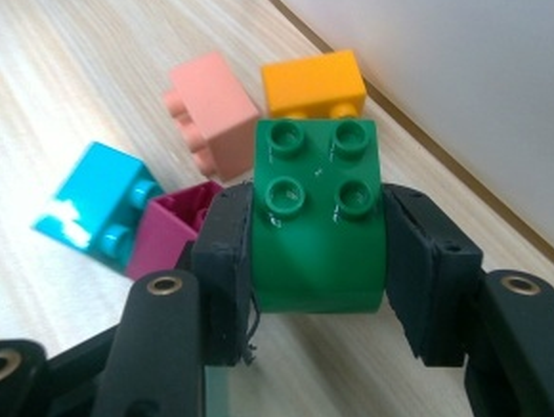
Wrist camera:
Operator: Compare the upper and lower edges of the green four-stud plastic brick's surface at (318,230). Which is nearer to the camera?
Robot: Lower
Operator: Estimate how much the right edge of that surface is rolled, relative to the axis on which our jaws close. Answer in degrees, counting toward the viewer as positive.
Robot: 1
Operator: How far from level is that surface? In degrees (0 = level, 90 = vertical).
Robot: 11 degrees
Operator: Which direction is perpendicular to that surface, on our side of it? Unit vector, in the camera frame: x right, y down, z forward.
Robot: [-0.01, -0.20, -0.98]
